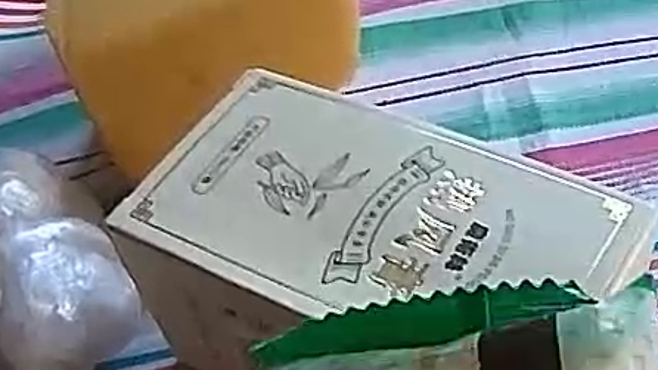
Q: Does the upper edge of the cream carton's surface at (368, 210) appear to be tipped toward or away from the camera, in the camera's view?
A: Away from the camera
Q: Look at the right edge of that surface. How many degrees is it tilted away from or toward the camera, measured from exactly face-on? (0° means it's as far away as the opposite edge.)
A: Toward the camera by 12°
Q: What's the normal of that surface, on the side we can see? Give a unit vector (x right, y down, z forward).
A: [-0.19, -0.67, -0.72]
